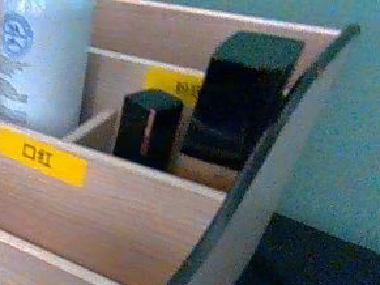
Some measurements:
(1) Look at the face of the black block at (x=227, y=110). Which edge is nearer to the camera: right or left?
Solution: Right.
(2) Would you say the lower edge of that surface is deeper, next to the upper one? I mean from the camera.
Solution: Yes.
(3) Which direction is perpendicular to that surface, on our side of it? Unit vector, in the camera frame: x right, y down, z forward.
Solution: x=-0.30, y=0.36, z=-0.88
